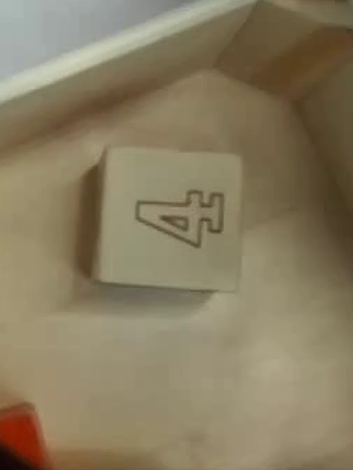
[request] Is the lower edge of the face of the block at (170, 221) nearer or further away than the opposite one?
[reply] nearer
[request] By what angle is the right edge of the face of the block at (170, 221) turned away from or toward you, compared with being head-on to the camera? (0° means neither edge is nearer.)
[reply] 12 deg away
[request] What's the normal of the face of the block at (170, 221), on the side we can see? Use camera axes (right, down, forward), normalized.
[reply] (0.21, -0.22, -0.95)
